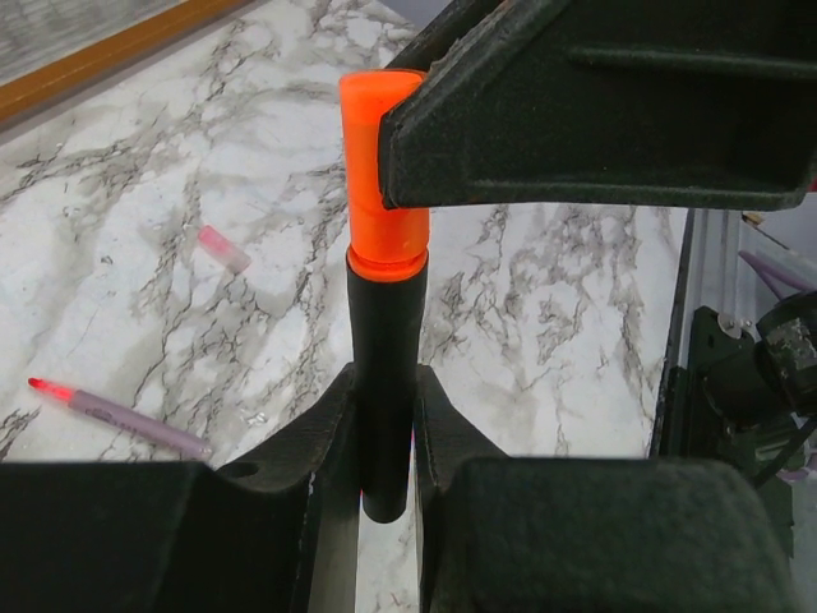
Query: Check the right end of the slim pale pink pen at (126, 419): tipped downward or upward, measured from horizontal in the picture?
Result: Downward
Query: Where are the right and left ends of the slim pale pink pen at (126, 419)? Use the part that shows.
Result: (212, 453) and (28, 379)
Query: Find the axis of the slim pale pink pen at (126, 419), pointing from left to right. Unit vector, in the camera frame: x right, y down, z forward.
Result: x=0.90, y=0.42, z=0.14
